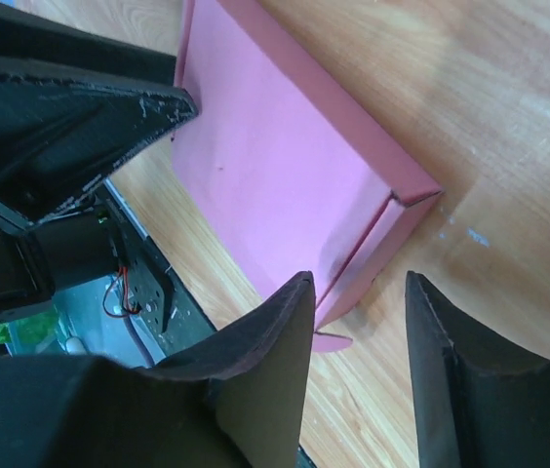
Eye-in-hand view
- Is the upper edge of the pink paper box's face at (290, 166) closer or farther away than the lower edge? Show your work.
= Normal (right, down, forward): [-0.79, 0.29, -0.54]
Result: Closer.
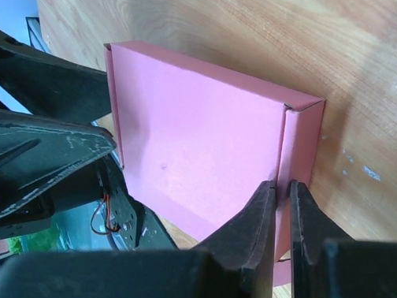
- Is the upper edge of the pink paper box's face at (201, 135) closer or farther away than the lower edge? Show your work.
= Normal (right, down, forward): [-0.73, 0.31, -0.61]
Result: Closer.
